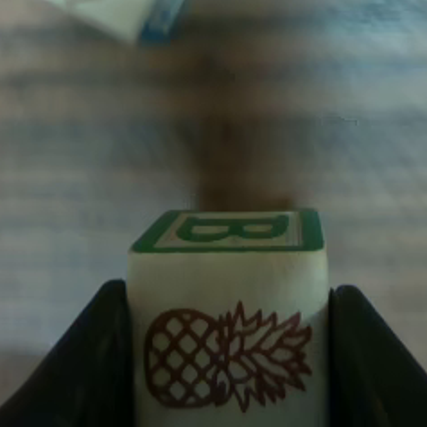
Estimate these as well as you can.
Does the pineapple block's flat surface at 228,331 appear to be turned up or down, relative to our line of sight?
down
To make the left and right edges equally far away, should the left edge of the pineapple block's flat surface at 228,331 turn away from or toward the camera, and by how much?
turn it toward the camera by 3 deg
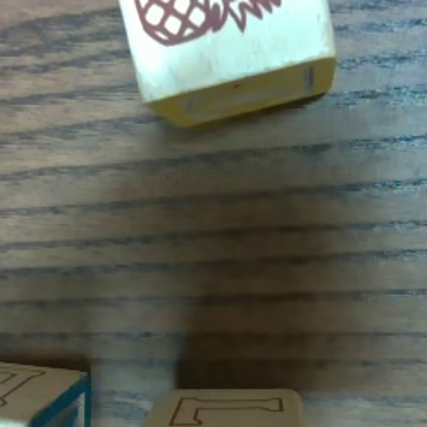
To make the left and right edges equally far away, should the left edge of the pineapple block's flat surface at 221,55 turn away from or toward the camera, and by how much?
turn it toward the camera by 7 deg
